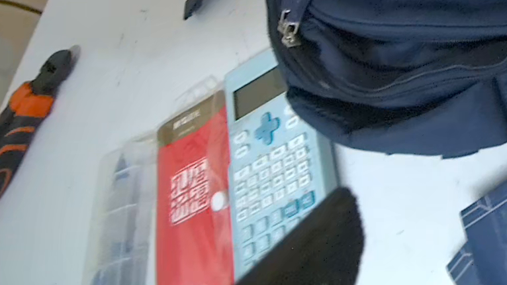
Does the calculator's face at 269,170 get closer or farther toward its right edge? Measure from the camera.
closer
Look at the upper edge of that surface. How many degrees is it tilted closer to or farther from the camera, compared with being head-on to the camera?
farther by 5 degrees
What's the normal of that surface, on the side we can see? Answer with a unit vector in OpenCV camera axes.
x=-0.75, y=-0.10, z=-0.66
